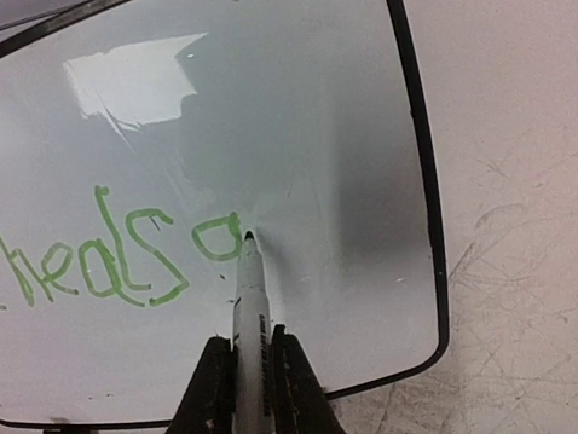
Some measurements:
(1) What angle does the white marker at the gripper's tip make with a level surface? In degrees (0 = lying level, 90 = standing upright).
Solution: 41 deg
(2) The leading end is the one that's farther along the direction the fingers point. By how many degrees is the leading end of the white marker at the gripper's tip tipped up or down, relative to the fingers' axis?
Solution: 17 deg down
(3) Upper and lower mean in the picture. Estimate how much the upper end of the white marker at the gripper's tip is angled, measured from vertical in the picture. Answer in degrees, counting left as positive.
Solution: 2
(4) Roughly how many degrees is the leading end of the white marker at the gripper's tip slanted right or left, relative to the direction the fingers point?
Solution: 1 deg left
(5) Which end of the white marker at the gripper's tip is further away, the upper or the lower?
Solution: upper
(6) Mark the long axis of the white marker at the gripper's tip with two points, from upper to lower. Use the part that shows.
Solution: <248, 232> and <255, 433>
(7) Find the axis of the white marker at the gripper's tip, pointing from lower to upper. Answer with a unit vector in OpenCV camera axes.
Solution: [-0.11, -0.33, 0.94]
